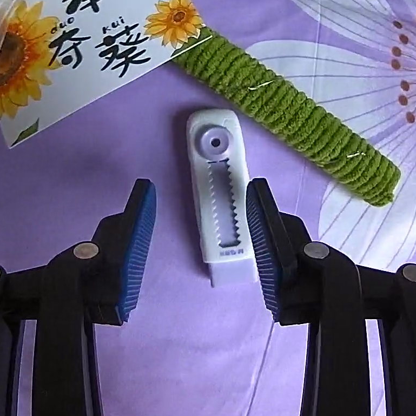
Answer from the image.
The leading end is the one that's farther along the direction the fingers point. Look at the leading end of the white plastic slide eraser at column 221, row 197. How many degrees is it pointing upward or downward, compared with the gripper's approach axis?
Up by 59°.
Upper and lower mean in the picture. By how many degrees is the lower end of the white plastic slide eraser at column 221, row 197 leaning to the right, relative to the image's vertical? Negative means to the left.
7
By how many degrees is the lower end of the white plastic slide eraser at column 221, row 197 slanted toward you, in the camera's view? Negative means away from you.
-1
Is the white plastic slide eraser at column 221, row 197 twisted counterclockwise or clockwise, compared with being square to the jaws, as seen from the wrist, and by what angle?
CCW by 8°.
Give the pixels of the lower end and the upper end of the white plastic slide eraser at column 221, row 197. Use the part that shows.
column 231, row 285 and column 210, row 109
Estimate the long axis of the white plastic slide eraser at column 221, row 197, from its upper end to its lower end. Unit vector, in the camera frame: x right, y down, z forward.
[0.11, 0.99, 0.04]
